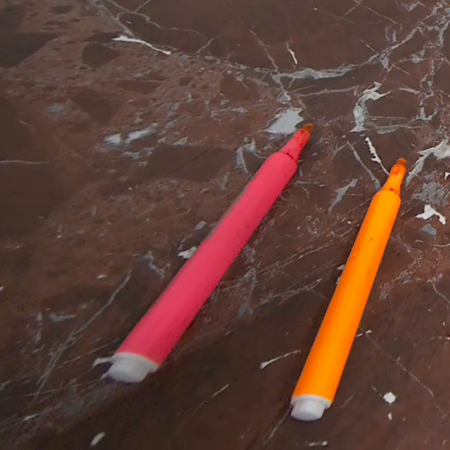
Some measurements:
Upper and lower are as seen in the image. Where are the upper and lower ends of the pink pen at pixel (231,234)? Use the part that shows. (310,125) and (123,382)
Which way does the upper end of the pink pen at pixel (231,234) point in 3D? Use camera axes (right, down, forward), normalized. x=0.47, y=-0.80, z=0.37
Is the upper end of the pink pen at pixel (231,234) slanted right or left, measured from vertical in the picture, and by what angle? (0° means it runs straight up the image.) 36° right.
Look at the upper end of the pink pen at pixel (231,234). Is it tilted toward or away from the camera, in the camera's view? Away.
